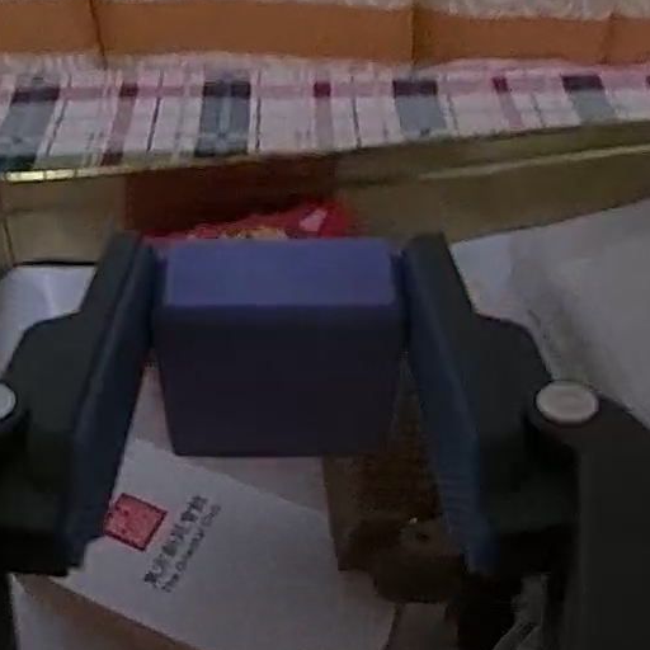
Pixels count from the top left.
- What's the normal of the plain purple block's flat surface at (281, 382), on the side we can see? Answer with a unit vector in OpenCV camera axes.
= (0.04, 0.66, -0.75)
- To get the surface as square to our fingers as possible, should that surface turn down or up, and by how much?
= Turn it up by 7°
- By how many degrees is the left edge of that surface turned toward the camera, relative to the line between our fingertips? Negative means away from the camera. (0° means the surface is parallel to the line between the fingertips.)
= -1
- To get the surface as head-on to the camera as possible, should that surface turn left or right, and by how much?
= 0°
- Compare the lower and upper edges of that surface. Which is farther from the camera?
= Lower
